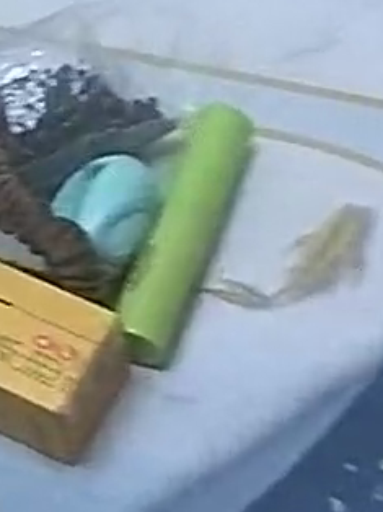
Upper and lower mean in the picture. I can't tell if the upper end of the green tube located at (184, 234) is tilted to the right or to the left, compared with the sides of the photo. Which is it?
To the right
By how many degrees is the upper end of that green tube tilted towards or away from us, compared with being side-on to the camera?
Away from us by 33°
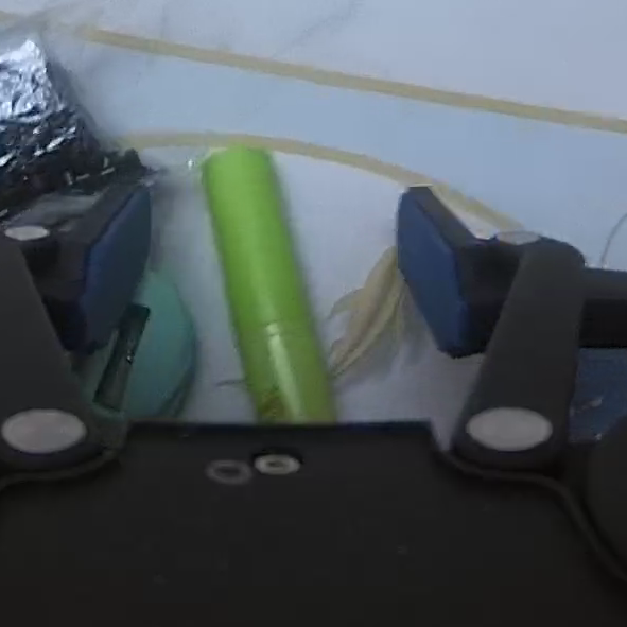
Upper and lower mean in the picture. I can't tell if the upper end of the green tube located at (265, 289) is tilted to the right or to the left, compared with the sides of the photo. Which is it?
To the left
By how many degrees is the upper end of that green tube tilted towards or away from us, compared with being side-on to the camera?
Away from us by 12°
